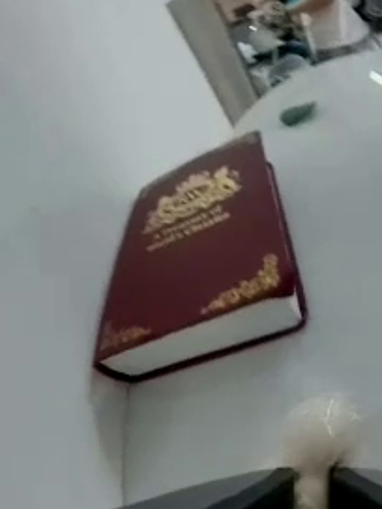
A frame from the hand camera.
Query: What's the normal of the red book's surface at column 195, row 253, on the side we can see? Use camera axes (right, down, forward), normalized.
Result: [-0.54, -0.63, -0.56]
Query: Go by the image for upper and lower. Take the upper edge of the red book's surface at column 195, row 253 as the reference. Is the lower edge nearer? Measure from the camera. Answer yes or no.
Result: yes
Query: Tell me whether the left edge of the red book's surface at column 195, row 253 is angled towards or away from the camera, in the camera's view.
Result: away from the camera
